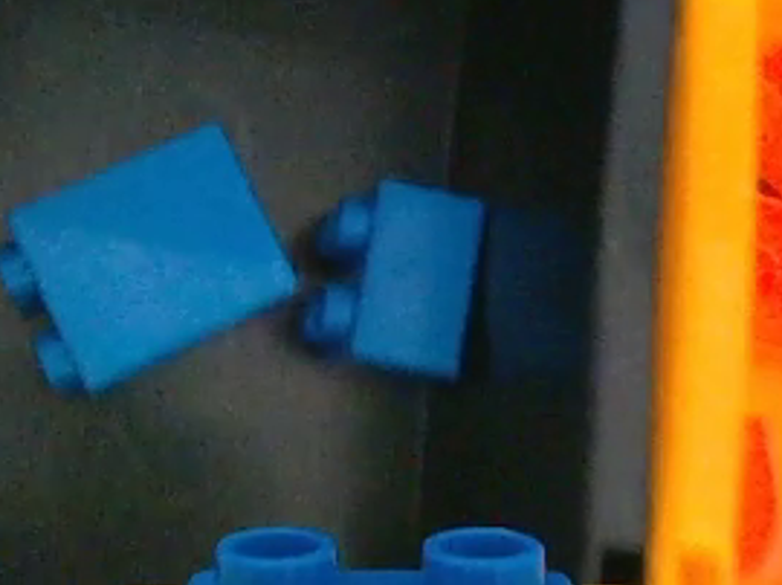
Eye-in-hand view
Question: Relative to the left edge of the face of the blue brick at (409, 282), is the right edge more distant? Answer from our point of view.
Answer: Yes

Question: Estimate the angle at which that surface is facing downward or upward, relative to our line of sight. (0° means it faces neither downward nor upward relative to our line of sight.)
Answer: 7° upward

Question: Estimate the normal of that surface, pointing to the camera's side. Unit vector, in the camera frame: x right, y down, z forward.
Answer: x=0.23, y=-0.10, z=-0.97

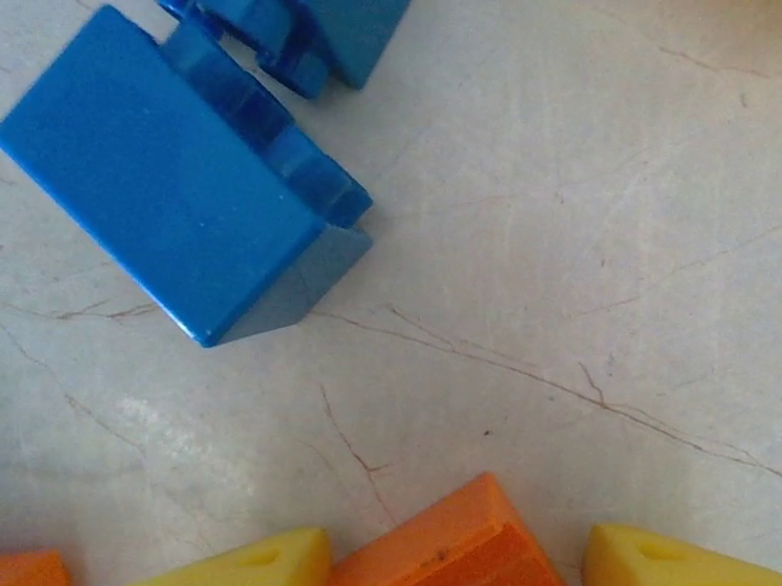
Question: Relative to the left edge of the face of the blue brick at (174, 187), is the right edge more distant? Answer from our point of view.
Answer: No

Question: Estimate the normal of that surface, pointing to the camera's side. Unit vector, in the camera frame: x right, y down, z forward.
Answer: x=-0.12, y=0.02, z=-0.99

